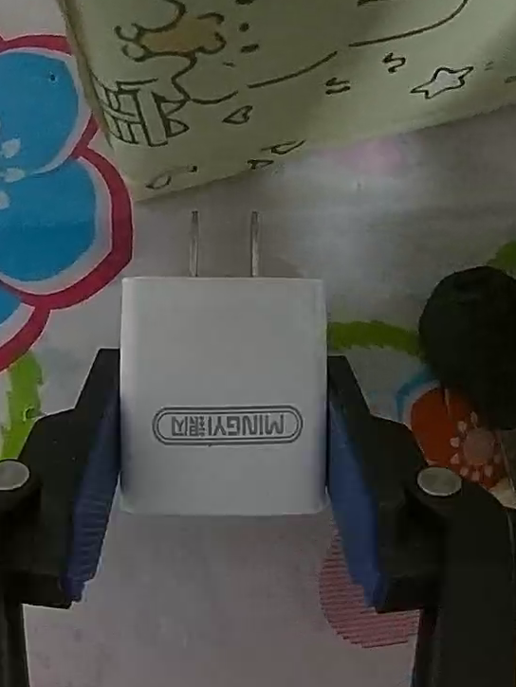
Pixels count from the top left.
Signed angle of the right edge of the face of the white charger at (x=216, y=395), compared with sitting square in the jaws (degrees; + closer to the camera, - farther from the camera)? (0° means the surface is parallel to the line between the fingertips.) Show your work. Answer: Normal (right, down, forward): [0.05, -0.07, -1.00]
Line between the fingertips: [1.00, 0.00, 0.09]
Result: 2
